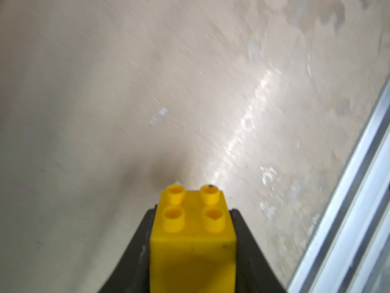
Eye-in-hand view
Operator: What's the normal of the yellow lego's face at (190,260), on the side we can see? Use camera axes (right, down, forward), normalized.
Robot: x=0.05, y=0.29, z=-0.95
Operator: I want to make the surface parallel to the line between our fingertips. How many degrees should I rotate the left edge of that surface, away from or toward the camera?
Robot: turn it away from the camera by 3 degrees
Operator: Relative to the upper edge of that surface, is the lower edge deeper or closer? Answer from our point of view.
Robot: deeper
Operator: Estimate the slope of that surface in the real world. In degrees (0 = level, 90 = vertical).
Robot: 5 degrees
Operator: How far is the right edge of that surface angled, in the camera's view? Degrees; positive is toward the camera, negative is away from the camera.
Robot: -3
